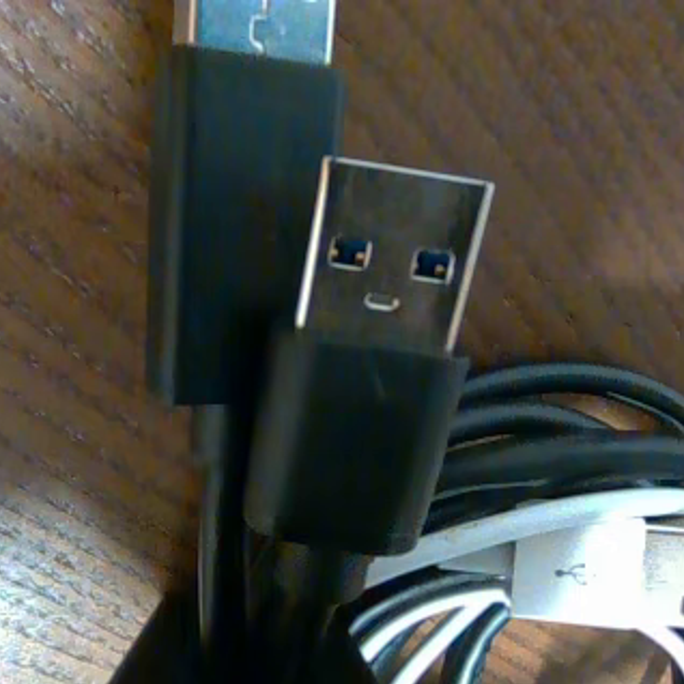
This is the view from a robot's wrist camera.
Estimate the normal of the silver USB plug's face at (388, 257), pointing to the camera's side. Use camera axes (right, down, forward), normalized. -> (0.14, 0.22, -0.96)
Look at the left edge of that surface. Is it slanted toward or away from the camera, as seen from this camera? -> Toward the camera.
